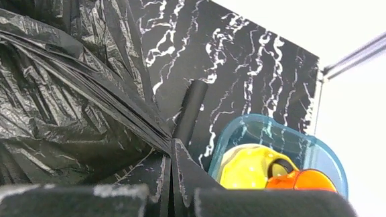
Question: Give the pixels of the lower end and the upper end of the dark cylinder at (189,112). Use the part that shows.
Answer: (179,144) and (200,80)

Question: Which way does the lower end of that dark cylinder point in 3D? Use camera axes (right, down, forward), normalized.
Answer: (-0.27, 0.85, -0.44)

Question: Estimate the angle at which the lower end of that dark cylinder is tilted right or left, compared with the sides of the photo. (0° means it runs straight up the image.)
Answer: Left by 18°.

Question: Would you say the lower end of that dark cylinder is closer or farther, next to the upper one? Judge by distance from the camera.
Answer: Closer.

